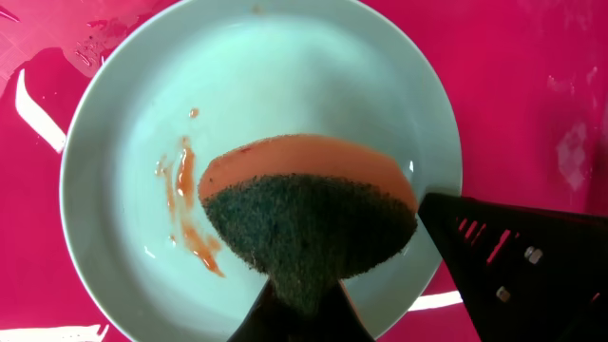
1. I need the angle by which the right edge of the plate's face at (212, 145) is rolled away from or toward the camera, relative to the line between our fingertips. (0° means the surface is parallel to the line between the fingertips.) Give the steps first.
Normal (right, down, forward): (0.26, 0.17, -0.95)
Line between the fingertips: (1.00, 0.01, 0.00)
Result: Away from the camera by 15 degrees.
